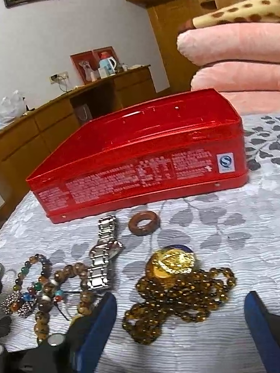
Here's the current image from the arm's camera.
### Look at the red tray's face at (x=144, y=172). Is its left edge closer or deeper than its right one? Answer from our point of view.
deeper

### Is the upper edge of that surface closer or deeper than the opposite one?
closer

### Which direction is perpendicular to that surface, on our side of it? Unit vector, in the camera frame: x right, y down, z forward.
[-0.16, 0.53, -0.83]

